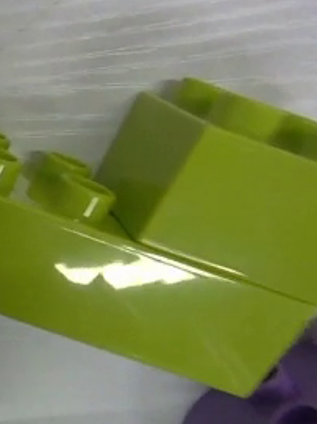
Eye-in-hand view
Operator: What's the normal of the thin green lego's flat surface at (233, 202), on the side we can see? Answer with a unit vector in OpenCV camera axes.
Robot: (0.30, 0.31, -0.90)
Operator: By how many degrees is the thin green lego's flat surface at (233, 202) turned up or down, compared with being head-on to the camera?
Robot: Down by 19 deg
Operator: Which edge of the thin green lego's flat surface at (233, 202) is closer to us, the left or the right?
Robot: Left
